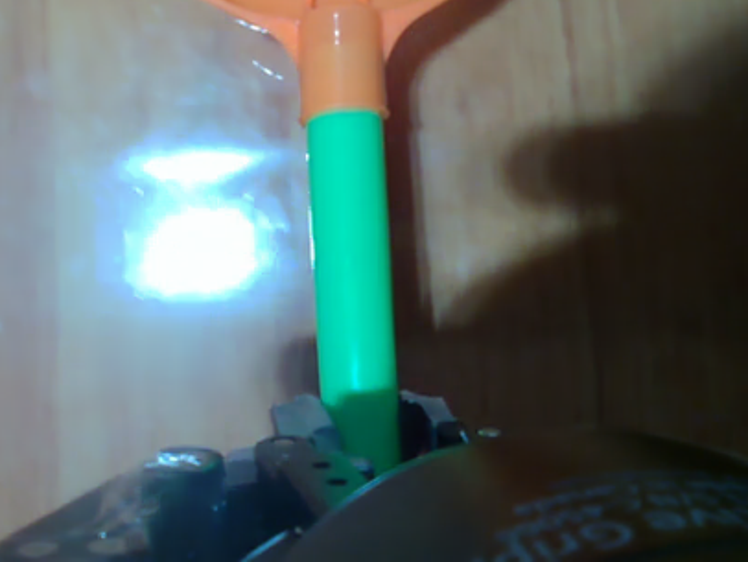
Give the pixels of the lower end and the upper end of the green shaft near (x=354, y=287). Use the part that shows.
(x=366, y=471) and (x=342, y=110)
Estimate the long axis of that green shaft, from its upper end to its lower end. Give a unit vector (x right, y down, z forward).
(0.06, 1.00, -0.08)
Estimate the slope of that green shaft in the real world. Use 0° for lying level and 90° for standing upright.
10 degrees.
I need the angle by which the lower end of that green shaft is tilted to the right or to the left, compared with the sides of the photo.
To the right by 4 degrees.
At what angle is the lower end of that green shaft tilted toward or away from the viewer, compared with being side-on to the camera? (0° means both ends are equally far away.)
Toward the viewer by 4 degrees.
